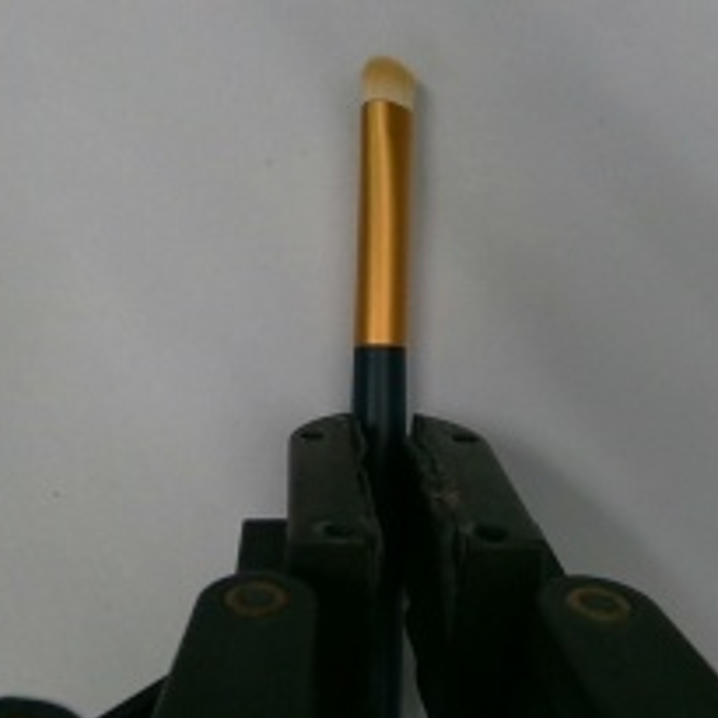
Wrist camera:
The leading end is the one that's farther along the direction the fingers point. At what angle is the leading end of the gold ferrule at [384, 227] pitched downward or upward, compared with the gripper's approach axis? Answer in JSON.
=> {"direction": "up", "degrees": 71}
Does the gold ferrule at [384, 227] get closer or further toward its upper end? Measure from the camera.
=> further
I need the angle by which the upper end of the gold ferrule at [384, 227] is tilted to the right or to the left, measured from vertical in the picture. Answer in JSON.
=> {"direction": "right", "degrees": 2}
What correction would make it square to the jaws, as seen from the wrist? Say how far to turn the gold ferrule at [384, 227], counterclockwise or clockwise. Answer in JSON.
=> {"turn": "CCW", "degrees": 2}
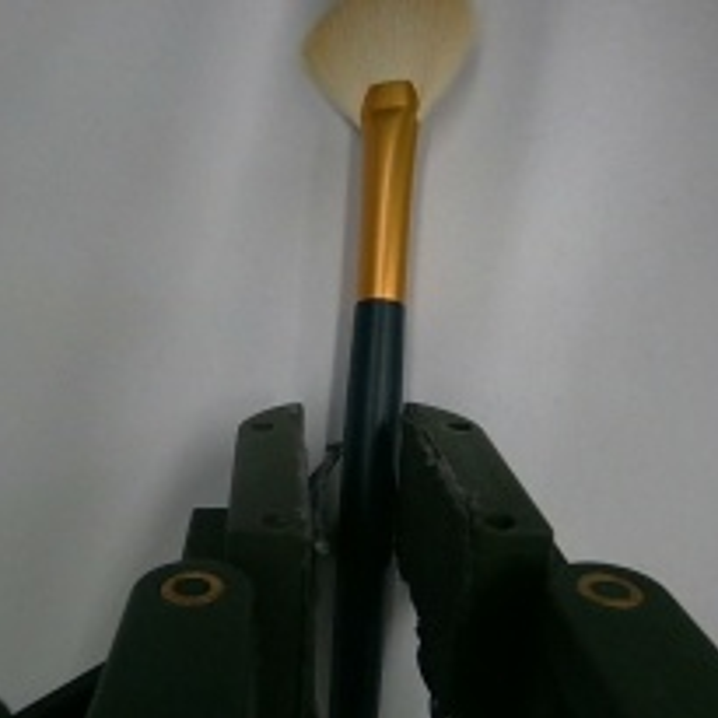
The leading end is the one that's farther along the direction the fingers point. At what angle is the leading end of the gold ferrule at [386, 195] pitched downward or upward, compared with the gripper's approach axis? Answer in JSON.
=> {"direction": "up", "degrees": 65}
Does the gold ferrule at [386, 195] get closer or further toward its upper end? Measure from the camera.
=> further
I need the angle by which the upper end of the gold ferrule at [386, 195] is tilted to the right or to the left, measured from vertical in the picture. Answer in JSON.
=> {"direction": "right", "degrees": 3}
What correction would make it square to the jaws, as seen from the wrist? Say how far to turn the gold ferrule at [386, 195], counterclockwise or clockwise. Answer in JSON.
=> {"turn": "CCW", "degrees": 4}
